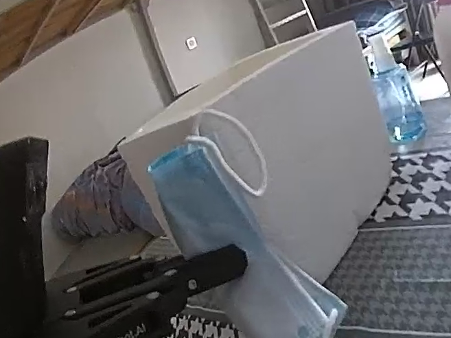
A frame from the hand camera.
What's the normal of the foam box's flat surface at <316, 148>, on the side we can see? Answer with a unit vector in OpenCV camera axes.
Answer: x=0.56, y=-0.04, z=-0.83
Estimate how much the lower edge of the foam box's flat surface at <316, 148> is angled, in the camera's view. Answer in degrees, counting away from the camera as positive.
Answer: -5
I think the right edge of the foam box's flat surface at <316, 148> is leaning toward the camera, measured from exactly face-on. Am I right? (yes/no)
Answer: No.
